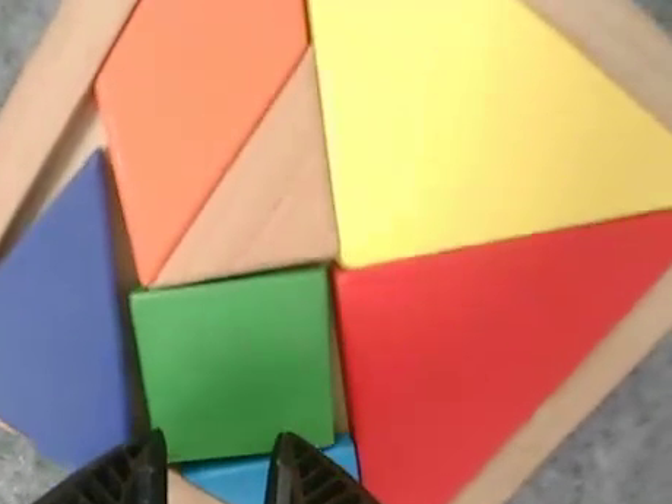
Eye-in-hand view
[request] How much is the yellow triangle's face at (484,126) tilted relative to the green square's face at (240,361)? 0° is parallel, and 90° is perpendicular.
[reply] 2°.
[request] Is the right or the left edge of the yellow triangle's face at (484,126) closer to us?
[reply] Left.
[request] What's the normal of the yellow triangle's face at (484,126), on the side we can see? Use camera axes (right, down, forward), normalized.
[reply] (0.20, 0.20, -0.96)
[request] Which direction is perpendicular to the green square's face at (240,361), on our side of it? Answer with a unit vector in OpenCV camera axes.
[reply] (0.17, 0.20, -0.96)
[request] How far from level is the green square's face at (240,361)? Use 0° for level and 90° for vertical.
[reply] 3°.
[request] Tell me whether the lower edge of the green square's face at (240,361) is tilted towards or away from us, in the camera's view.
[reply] Away.
